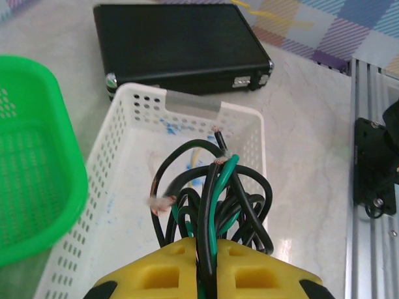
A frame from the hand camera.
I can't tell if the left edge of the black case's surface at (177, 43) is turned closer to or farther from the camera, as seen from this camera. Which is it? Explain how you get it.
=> Normal (right, down, forward): x=0.16, y=-0.52, z=-0.84
Result: closer
